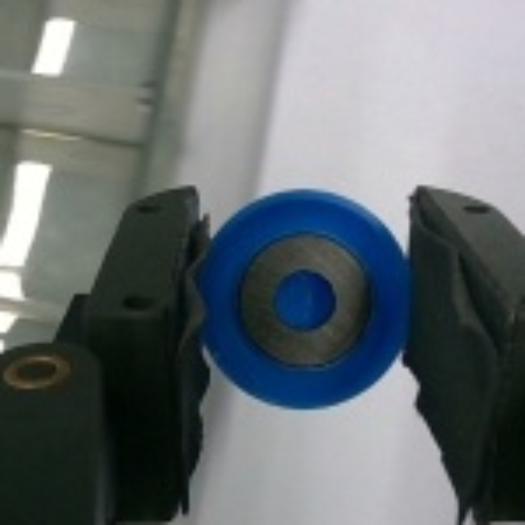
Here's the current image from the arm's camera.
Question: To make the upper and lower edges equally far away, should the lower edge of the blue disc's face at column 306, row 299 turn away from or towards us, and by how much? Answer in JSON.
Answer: {"turn": "towards", "degrees": 9}

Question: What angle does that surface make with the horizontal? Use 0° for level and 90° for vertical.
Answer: 15°

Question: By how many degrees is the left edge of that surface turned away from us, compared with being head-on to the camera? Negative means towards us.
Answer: -6

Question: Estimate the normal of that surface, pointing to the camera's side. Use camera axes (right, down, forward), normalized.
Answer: x=0.04, y=0.10, z=-0.99

